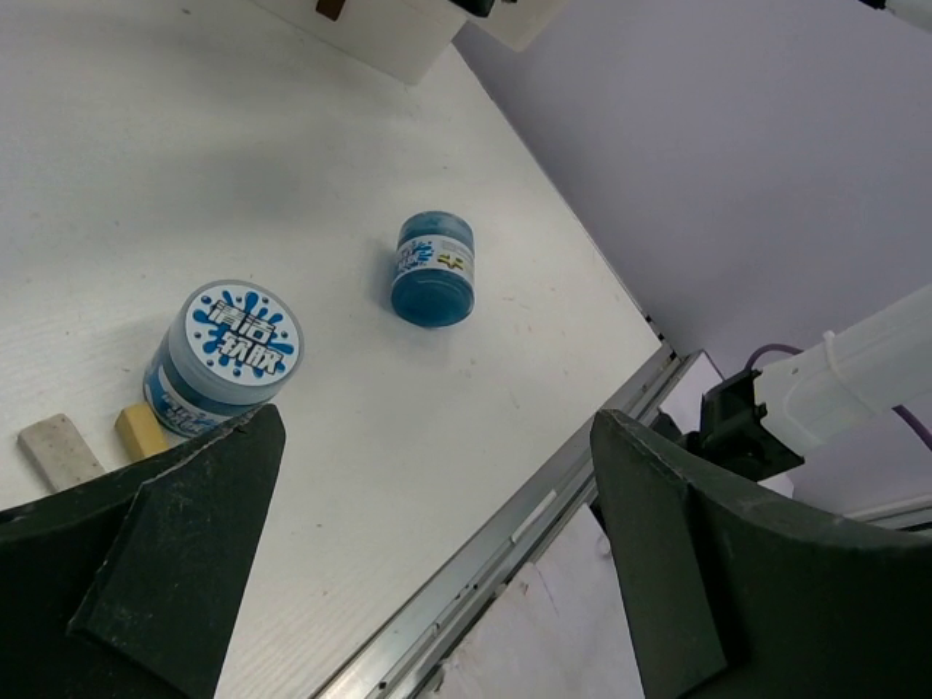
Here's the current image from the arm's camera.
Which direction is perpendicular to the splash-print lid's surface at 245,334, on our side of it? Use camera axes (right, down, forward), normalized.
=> x=0.62, y=-0.45, z=-0.64
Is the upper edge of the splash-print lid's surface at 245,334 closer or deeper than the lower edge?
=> Deeper
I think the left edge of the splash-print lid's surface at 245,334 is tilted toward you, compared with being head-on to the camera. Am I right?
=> Yep
